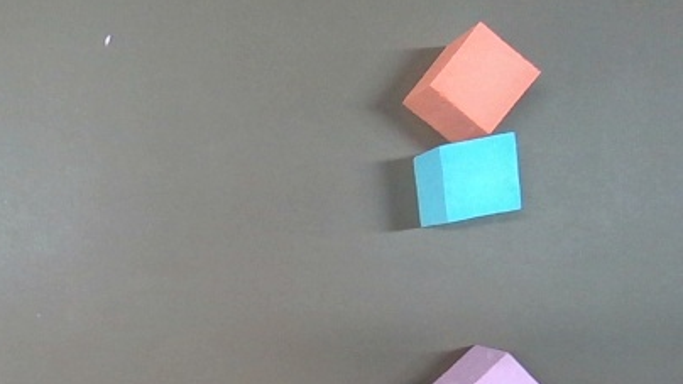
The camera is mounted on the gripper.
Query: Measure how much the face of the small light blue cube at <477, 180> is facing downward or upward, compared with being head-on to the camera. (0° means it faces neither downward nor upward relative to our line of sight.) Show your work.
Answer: Normal (right, down, forward): (0.25, -0.09, -0.96)
Result: 6° upward
